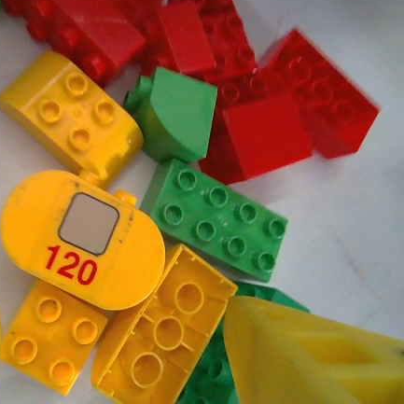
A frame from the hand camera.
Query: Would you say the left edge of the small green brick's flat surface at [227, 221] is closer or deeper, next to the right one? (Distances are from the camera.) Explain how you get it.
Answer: Normal (right, down, forward): [0.49, -0.11, -0.86]
Result: Closer.
